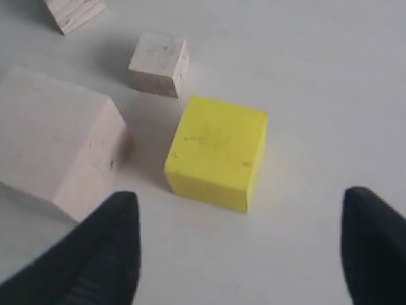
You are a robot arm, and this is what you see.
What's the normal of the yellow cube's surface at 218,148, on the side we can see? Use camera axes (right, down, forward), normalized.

[-0.08, -0.36, -0.93]

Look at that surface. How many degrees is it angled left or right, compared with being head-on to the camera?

3 degrees left

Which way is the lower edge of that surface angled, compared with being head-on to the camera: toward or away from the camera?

toward

